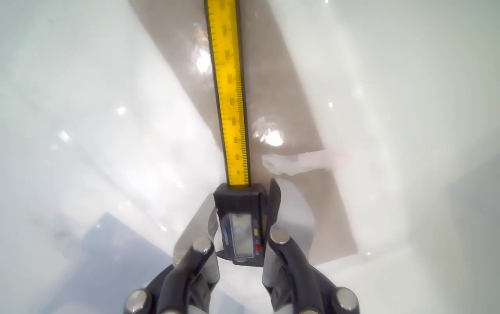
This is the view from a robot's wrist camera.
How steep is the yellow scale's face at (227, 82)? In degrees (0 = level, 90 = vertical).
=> 2 deg
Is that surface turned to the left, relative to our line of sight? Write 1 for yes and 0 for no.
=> 1
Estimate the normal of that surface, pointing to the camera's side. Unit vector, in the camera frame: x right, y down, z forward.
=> x=-0.07, y=0.27, z=-0.96
